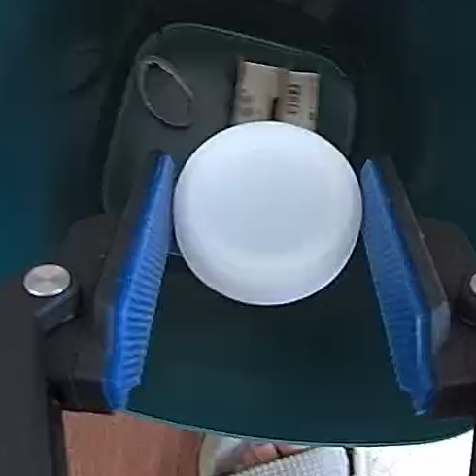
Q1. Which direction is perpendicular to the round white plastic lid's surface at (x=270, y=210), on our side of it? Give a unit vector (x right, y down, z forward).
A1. [0.03, -0.28, -0.96]

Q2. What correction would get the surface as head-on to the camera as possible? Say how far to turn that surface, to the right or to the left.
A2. turn it to the left by 5 degrees

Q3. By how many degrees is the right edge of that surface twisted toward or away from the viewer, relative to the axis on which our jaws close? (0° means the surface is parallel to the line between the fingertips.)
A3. away from the viewer by 3 degrees

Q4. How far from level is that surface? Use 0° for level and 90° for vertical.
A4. 22 degrees

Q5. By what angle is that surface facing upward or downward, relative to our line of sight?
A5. upward by 19 degrees

